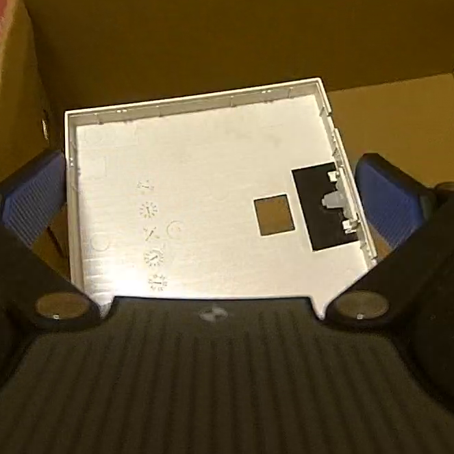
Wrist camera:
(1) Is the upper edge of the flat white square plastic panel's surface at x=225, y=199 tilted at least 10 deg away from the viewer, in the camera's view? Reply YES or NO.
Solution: YES
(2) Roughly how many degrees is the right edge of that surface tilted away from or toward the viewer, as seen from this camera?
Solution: Toward the viewer by 2 deg.
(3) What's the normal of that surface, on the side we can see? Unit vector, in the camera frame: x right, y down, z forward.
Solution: x=-0.03, y=-0.28, z=-0.96
